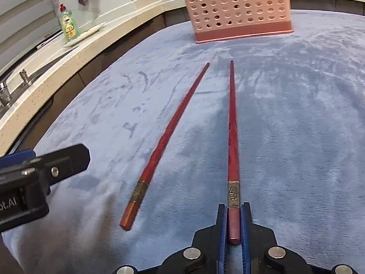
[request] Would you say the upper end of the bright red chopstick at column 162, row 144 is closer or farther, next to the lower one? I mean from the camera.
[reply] Farther.
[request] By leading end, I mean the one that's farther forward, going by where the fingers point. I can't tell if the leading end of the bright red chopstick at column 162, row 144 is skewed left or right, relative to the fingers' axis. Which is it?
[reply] Right.
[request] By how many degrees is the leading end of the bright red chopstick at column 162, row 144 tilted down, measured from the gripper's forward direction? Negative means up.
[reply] -35
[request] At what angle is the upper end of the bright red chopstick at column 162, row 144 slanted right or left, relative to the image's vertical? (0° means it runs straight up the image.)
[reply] 27 degrees right.
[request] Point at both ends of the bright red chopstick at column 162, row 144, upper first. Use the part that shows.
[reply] column 209, row 62 and column 124, row 229
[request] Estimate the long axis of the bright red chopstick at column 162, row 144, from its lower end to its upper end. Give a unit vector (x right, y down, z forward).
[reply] x=0.32, y=-0.69, z=0.65
